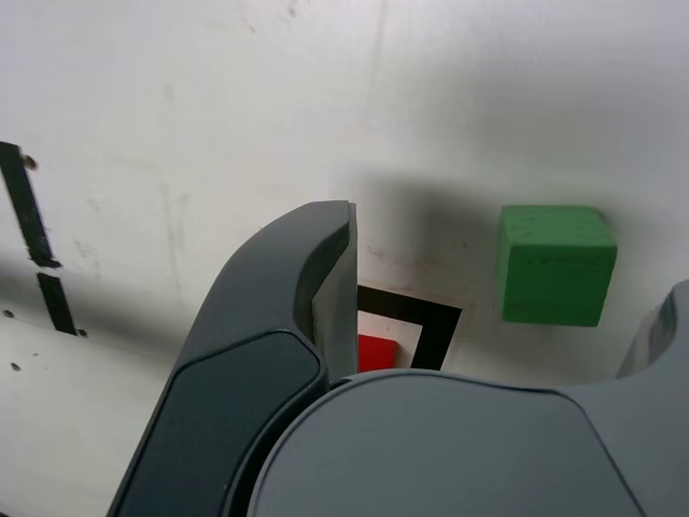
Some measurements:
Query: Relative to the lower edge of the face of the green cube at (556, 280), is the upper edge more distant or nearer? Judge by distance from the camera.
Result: Nearer.
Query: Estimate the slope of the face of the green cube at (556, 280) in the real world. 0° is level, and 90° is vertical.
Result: 4 degrees.
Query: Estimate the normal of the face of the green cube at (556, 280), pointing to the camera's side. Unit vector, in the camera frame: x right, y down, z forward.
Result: [-0.26, 0.46, -0.85]
